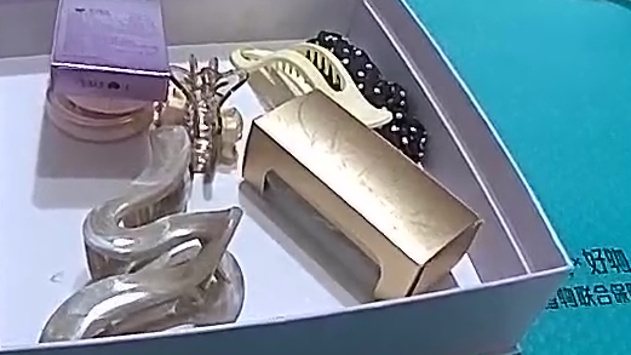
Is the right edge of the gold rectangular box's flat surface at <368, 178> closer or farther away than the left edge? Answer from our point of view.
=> Farther away
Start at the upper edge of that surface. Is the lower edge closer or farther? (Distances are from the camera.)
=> Closer
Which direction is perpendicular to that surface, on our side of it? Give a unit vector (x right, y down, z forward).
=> x=0.19, y=-0.67, z=-0.72
